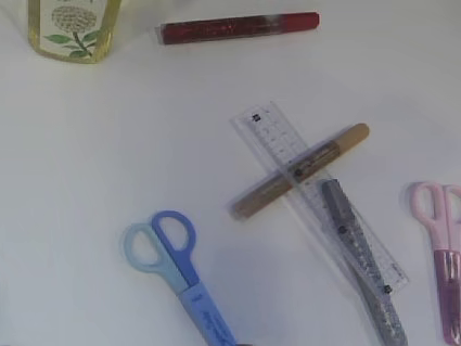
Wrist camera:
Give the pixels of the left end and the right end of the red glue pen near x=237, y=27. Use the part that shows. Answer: x=161, y=35 and x=319, y=20
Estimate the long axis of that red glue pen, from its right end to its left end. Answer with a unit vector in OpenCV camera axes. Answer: [-0.89, 0.13, -0.44]
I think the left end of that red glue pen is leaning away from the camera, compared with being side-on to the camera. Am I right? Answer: no
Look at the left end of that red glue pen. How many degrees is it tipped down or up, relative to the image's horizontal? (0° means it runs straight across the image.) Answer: down by 5°
